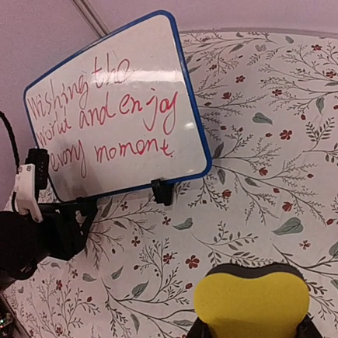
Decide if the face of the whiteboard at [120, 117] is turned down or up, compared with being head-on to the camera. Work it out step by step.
Normal (right, down, forward): x=-0.40, y=0.32, z=-0.86
Result: Down
